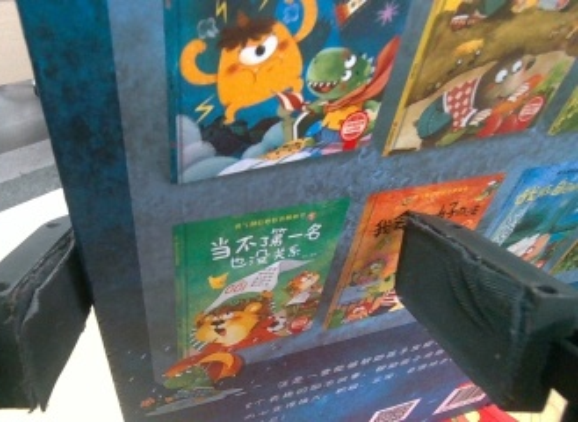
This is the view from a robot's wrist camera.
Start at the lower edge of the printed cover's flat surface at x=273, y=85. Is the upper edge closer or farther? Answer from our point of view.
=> Closer.
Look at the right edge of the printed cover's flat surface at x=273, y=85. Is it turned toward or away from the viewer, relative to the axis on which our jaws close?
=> Away.
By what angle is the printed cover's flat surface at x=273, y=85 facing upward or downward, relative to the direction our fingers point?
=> Down by 17 degrees.
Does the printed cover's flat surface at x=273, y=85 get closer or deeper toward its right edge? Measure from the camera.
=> Deeper.
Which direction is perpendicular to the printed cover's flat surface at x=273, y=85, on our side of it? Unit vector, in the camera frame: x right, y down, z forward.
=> [0.41, 0.55, -0.73]
